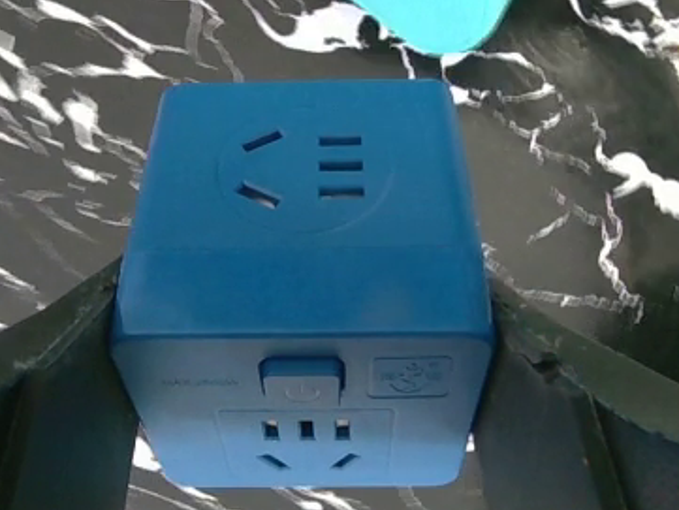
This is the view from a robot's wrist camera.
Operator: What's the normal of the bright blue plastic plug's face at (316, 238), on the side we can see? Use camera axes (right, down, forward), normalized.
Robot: [-0.03, -0.54, -0.84]
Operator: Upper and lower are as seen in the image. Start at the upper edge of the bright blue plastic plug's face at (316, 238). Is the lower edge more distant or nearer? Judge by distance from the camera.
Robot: nearer
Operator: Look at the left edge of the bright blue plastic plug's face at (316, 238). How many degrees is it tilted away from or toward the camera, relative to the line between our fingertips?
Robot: 4° away from the camera
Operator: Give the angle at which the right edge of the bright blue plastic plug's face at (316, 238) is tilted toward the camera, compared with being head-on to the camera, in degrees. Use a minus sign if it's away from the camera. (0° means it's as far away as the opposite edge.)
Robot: 4
